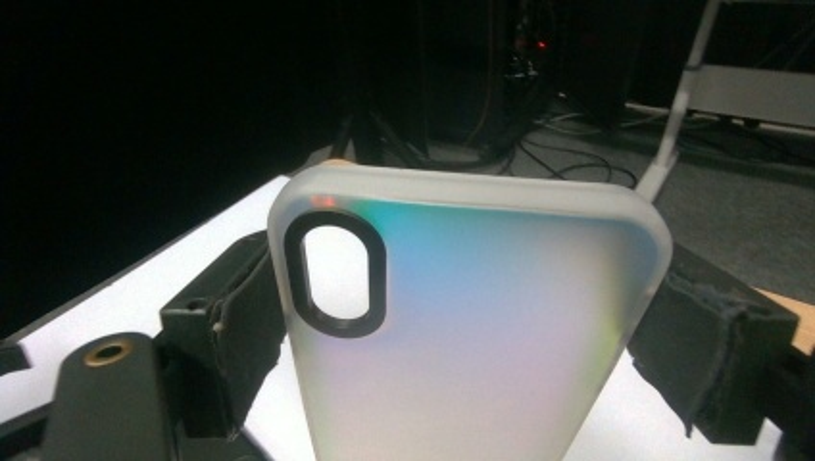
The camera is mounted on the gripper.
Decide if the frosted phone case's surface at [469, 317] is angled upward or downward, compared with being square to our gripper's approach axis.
down

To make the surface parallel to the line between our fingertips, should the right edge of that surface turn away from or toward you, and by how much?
turn it 3 deg away from me

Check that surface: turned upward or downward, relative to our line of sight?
down

